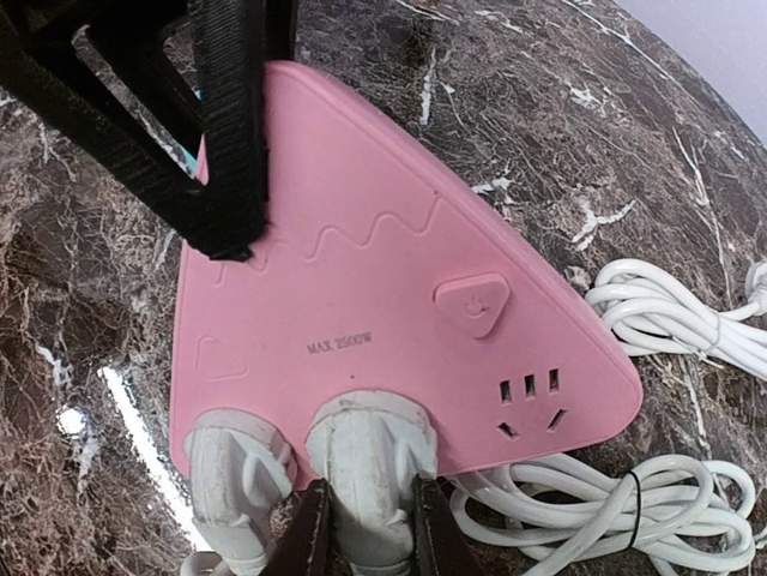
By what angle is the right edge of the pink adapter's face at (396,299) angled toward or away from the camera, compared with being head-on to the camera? 0 deg.
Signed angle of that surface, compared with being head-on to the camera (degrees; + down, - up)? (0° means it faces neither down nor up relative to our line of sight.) 23
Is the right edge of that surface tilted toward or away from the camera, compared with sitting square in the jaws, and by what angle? Toward by 3 deg.
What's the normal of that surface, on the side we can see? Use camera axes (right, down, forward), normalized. x=-0.03, y=0.37, z=-0.93
